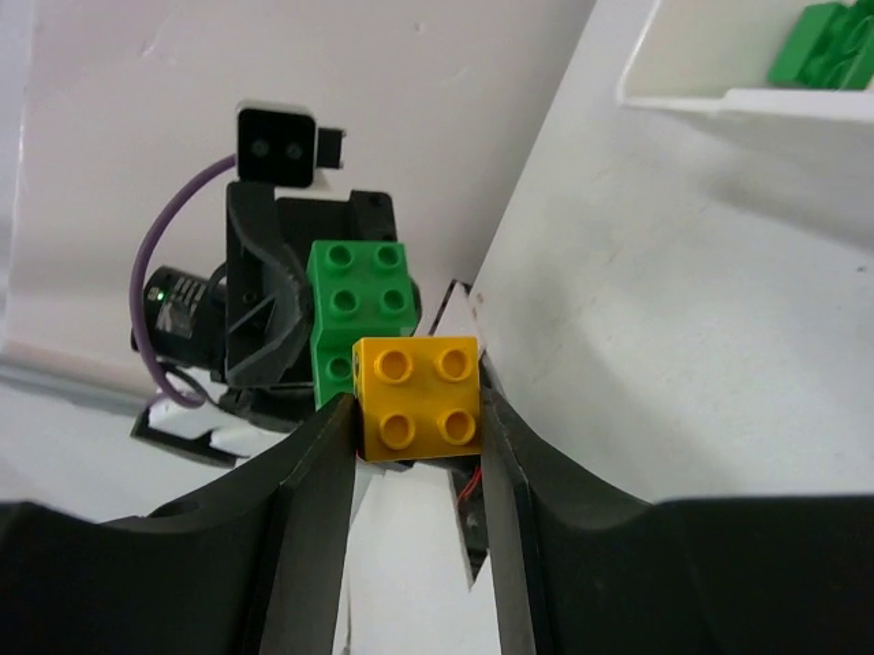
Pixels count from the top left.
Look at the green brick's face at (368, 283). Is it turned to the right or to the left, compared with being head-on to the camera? Right.
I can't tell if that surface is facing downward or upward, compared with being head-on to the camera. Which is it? Up.
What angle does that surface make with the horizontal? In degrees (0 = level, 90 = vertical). 89°.
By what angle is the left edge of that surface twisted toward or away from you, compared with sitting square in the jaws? 18° toward.
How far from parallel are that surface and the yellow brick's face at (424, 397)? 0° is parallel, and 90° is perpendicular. 8°.
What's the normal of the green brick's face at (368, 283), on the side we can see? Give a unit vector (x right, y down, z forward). x=0.30, y=-0.23, z=-0.93
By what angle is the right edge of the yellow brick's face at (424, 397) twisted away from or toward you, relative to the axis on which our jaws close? 15° away.
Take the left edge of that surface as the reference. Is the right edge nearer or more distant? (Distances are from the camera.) More distant.
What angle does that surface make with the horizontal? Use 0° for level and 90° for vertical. 87°.
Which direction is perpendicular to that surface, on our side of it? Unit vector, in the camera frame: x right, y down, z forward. x=0.24, y=-0.12, z=-0.96
